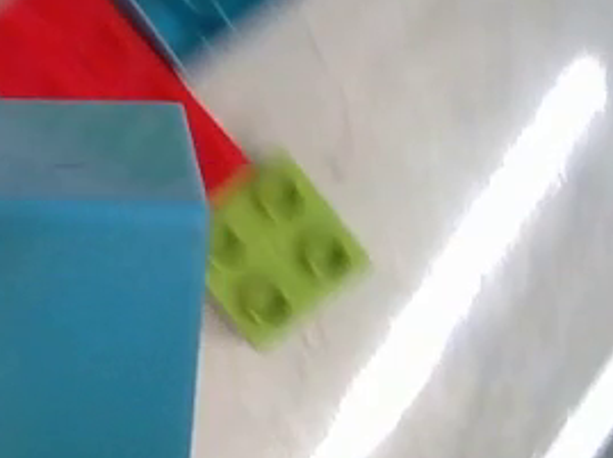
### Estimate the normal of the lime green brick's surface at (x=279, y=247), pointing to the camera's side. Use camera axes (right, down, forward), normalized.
x=0.25, y=-0.01, z=-0.97

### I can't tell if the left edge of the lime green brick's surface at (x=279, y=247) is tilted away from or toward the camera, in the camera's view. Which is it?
toward

